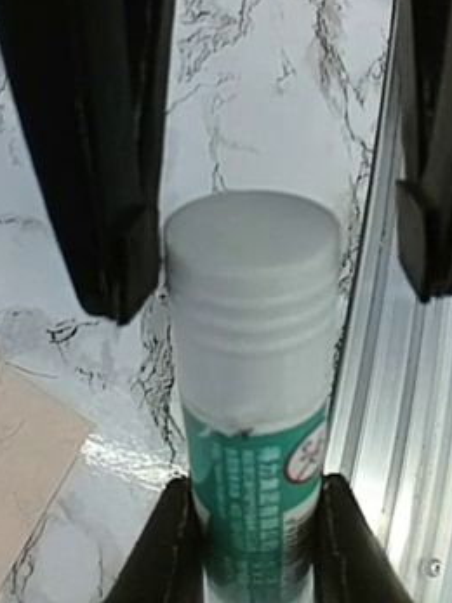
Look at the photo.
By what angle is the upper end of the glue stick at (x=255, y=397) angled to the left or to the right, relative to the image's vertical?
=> 2 degrees to the left
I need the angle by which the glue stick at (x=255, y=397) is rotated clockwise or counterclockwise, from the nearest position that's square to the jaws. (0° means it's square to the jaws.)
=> 0 degrees
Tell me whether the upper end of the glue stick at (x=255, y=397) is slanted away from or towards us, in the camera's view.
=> Towards us
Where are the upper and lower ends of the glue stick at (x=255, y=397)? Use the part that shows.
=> (x=250, y=192) and (x=261, y=602)
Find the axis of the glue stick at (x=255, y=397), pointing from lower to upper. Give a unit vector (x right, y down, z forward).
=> (-0.04, -0.84, -0.54)
